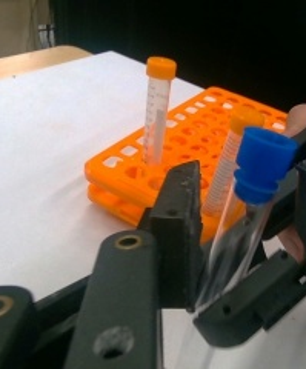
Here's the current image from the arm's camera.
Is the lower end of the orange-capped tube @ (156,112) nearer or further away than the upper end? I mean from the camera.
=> further away
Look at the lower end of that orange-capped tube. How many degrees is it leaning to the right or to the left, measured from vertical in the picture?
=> 4° to the left
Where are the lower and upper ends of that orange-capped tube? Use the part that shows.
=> (152,164) and (160,57)
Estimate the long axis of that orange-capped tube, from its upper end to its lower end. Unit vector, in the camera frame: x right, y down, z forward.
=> x=-0.06, y=0.82, z=0.57
